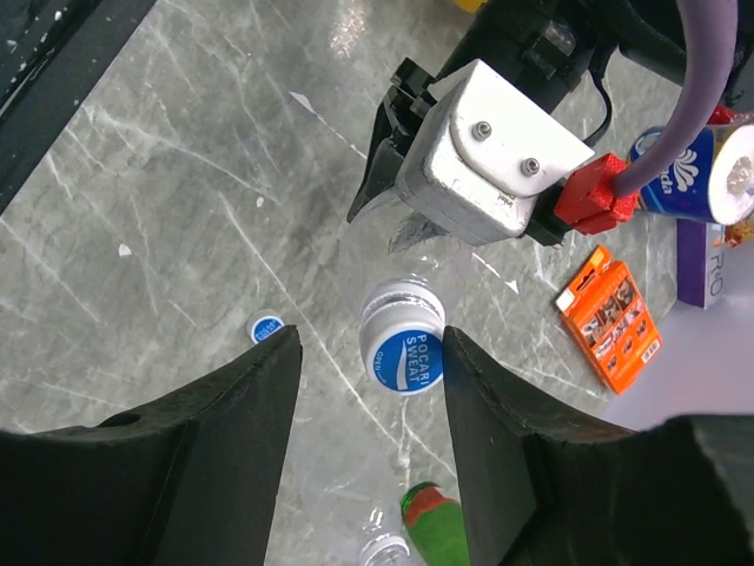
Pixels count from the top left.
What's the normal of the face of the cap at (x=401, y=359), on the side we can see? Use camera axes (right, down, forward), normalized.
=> x=0.07, y=0.37, z=-0.93
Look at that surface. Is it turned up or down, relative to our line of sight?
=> down
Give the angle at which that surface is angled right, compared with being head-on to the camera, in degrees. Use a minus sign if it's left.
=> 8
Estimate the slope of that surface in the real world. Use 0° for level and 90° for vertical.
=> 21°
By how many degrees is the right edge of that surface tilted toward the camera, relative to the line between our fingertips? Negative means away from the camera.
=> -6
